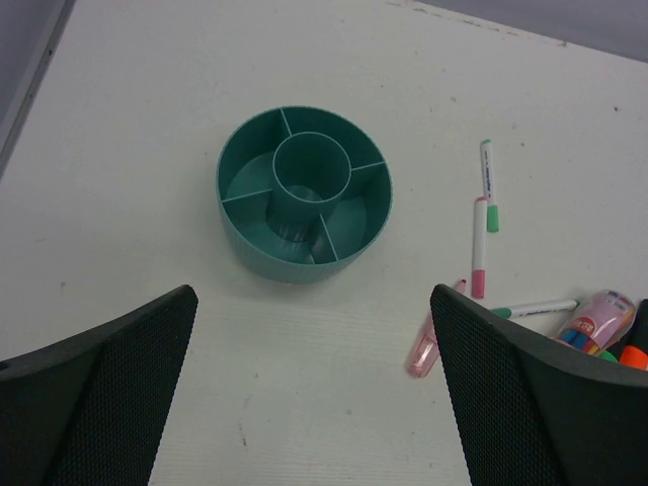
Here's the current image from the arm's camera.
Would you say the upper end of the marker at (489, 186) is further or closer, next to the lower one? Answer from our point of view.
further

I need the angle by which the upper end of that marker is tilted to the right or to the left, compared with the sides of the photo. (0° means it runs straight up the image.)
7 deg left

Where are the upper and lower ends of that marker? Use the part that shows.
(484, 140) and (494, 232)

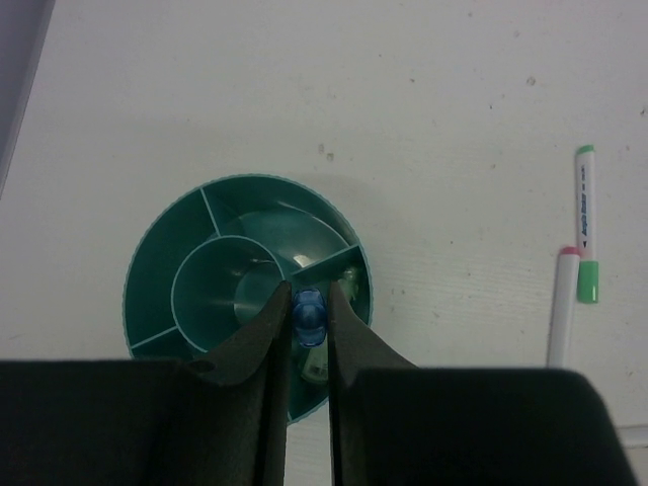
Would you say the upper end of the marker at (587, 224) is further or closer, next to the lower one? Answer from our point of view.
further

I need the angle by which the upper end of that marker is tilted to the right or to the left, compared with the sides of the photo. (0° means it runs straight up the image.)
1 deg left

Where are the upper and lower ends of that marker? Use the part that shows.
(585, 145) and (588, 303)

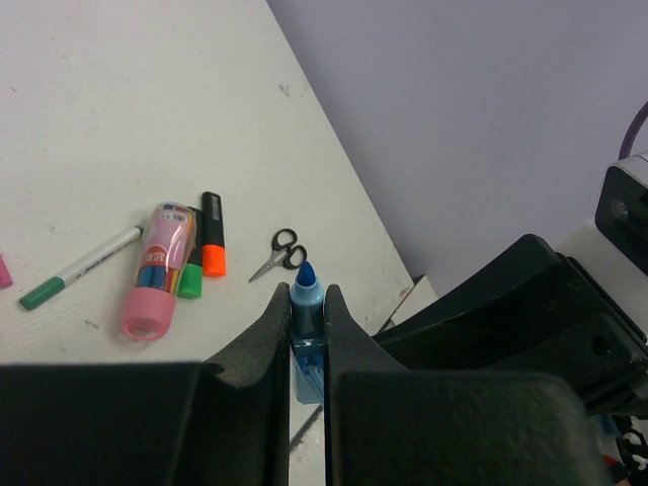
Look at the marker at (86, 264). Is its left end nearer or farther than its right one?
nearer

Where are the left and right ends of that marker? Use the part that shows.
(23, 306) and (141, 227)

